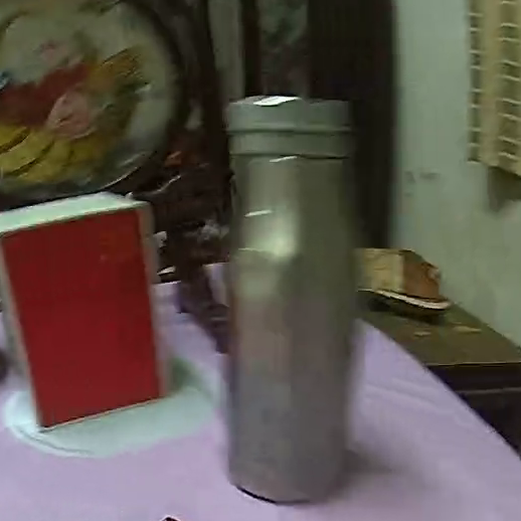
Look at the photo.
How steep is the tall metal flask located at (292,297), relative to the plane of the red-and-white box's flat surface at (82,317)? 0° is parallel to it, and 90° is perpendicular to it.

6 degrees

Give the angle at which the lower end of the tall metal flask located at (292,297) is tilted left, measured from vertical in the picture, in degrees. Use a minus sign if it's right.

0

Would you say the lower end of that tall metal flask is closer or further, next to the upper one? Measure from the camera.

further

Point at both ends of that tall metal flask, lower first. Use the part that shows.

(283,504) and (284,95)

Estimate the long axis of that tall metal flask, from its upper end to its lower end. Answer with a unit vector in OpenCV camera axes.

(-0.01, 0.99, 0.13)

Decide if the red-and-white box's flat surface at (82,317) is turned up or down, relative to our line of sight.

down

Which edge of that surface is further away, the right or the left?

right

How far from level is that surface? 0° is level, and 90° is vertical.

89 degrees

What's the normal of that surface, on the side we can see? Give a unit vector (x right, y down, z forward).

(0.48, 0.23, -0.85)

